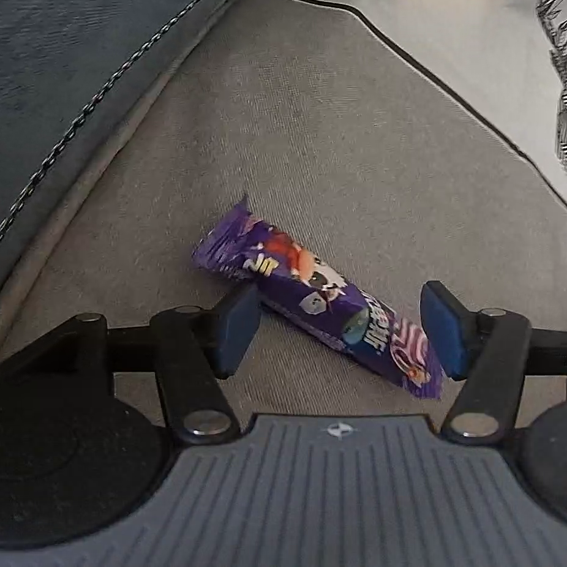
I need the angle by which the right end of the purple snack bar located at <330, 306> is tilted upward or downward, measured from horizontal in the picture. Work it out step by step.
Ends: right <446, 386>; left <218, 219>
Result: 36 degrees down.
